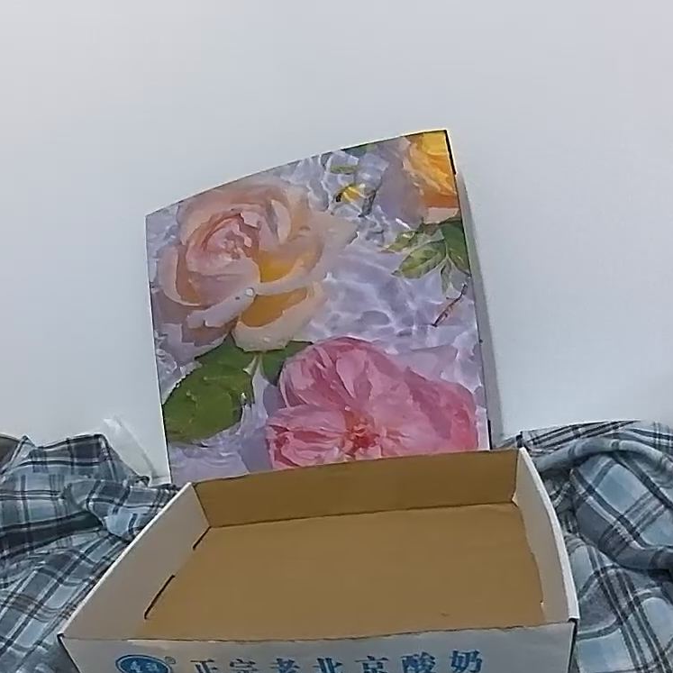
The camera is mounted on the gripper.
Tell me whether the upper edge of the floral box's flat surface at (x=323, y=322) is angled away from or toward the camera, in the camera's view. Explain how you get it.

Normal (right, down, forward): (-0.35, -0.13, -0.93)
Result: away

